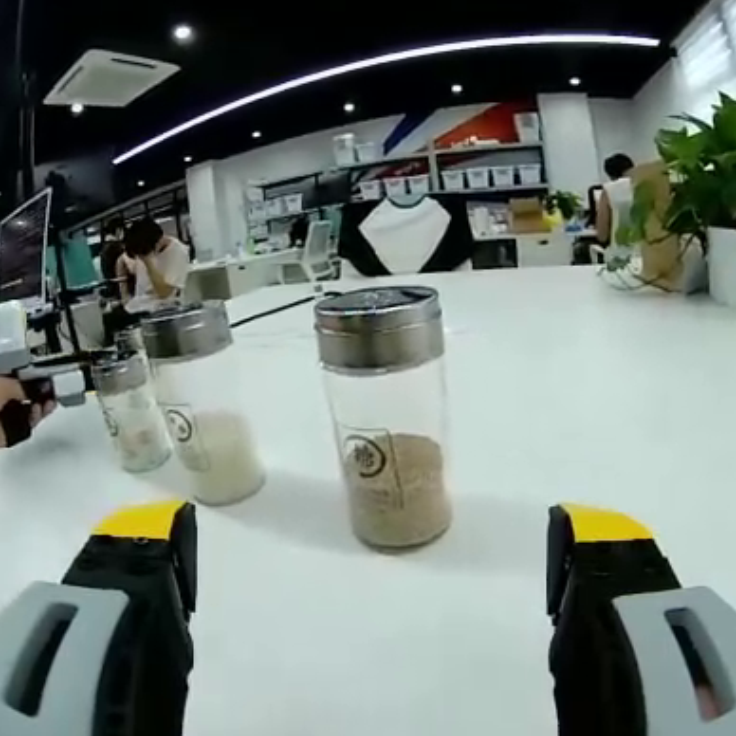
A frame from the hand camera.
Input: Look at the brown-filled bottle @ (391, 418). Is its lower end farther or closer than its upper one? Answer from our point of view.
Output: Farther
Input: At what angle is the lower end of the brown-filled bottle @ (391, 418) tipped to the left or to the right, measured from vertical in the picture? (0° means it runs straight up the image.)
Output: Right by 5 deg
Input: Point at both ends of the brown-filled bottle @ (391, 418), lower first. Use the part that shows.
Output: (402, 549) and (378, 287)
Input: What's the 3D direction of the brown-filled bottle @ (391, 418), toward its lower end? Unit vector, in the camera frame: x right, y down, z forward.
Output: x=0.10, y=0.95, z=0.29
